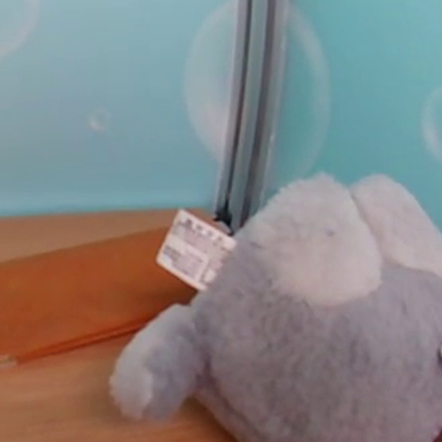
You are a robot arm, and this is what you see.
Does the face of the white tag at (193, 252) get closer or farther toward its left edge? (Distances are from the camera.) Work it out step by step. Normal (right, down, forward): x=-0.15, y=-0.02, z=-0.99
Result: Farther
